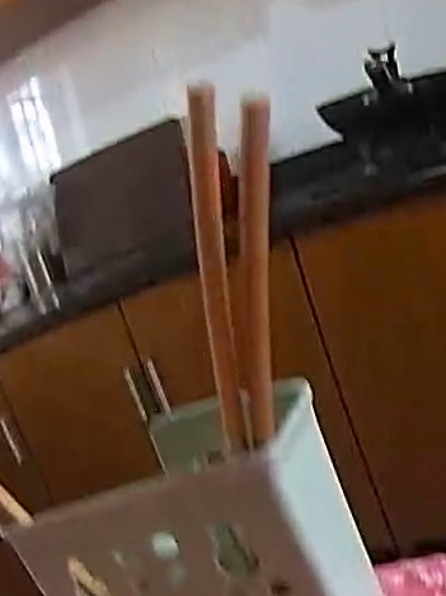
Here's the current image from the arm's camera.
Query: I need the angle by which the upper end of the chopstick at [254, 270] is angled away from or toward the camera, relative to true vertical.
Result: Toward the camera by 22 degrees.
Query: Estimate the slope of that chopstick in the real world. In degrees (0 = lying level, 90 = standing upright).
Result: 64 degrees.
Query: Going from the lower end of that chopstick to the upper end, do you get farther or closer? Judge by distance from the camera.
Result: Closer.
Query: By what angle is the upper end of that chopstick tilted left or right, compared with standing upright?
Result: Right by 15 degrees.
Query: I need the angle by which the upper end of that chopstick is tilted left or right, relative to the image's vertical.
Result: Left by 1 degree.
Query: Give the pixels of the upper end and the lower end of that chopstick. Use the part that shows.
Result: [257, 95] and [264, 447]
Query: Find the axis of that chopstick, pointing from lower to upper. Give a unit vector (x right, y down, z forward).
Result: x=-0.08, y=-0.87, z=-0.49
